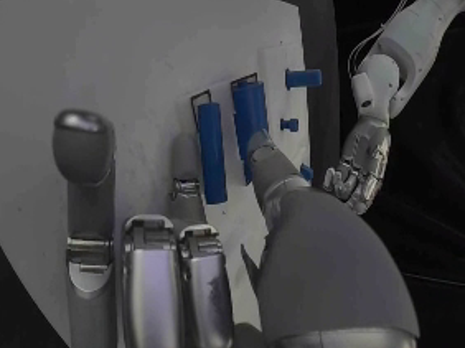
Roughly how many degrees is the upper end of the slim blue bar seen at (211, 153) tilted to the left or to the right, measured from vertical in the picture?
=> left by 5°
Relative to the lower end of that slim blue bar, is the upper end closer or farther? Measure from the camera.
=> closer
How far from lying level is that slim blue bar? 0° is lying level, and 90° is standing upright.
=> 1°
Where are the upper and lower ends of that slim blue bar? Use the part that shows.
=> (207, 102) and (215, 204)
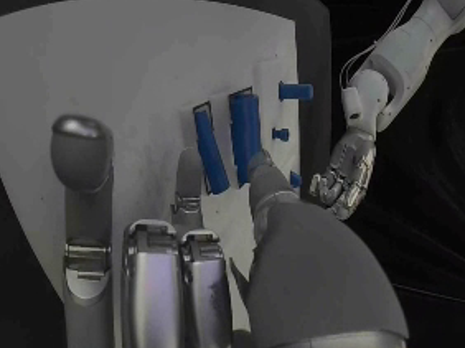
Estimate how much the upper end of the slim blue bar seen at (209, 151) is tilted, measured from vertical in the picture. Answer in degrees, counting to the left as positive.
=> 16
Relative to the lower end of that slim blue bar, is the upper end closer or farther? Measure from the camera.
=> closer
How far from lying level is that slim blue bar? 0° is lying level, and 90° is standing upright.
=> 9°
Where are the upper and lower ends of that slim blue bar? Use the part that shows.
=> (198, 110) and (221, 192)
